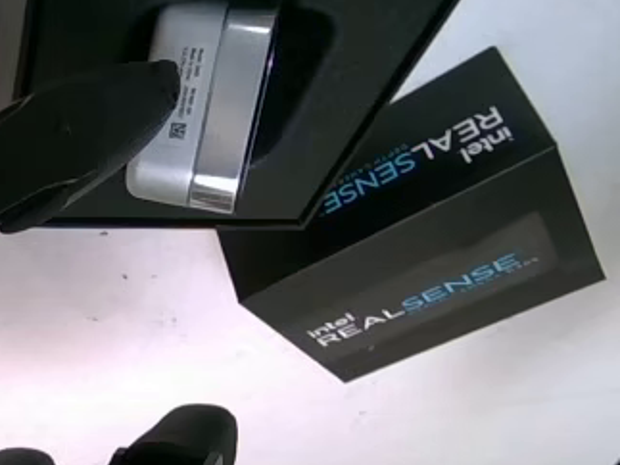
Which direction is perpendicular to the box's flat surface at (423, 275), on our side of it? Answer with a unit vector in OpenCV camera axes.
(0.29, 0.78, -0.56)

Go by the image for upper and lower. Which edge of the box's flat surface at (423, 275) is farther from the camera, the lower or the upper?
Lower

